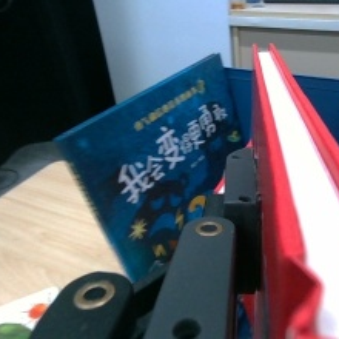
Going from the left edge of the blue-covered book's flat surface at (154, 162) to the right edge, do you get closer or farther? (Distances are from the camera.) farther
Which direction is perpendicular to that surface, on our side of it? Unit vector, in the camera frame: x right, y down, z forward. x=0.74, y=0.06, z=-0.67
